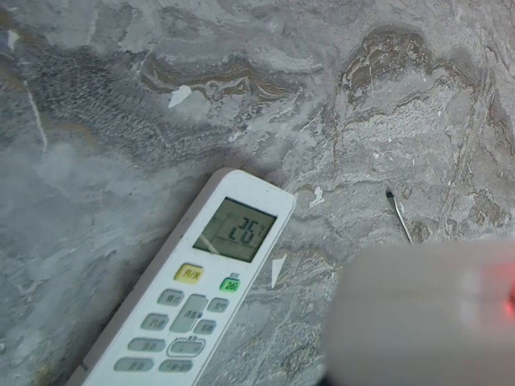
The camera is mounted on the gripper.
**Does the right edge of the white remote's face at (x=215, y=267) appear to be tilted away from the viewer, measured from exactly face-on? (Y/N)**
Y

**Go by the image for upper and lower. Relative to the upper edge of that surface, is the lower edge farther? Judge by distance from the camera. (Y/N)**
Y

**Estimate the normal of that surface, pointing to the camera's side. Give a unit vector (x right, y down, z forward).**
x=0.52, y=0.24, z=-0.82

